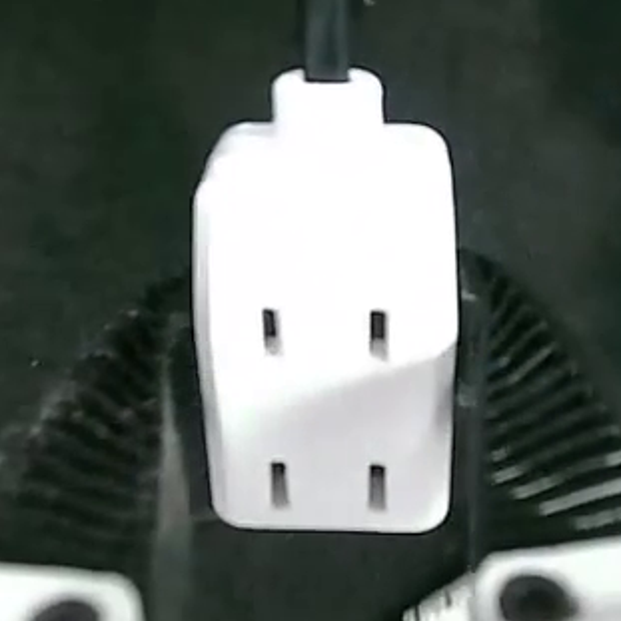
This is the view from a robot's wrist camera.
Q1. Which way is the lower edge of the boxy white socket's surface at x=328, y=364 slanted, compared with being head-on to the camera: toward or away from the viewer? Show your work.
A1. Normal (right, down, forward): (-0.02, 0.48, -0.88)
Result: away

